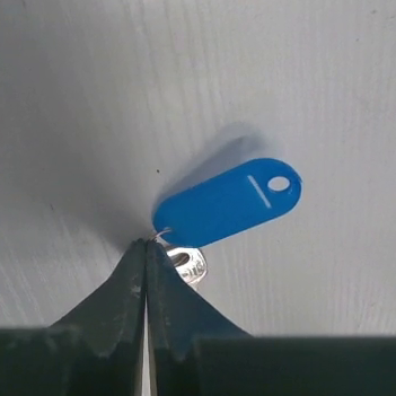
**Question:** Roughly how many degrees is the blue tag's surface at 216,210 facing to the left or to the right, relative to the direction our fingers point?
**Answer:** 5 deg right

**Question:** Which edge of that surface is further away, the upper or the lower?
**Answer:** lower

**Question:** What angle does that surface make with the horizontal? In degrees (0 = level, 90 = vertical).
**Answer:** 10 deg

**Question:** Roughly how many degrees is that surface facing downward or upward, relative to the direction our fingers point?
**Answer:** 24 deg up

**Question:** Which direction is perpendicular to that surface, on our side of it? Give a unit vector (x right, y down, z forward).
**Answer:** (0.17, 0.44, -0.88)

